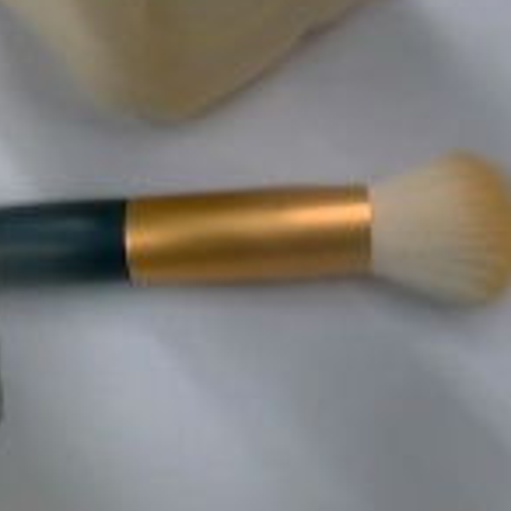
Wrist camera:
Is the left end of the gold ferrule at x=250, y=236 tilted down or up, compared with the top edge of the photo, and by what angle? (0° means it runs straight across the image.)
4° down

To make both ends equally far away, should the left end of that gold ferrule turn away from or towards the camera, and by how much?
Turn it 5° towards the camera

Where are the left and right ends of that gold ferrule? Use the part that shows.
x=129, y=243 and x=370, y=228

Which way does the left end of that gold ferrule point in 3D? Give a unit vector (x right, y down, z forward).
x=-1.00, y=0.06, z=0.08

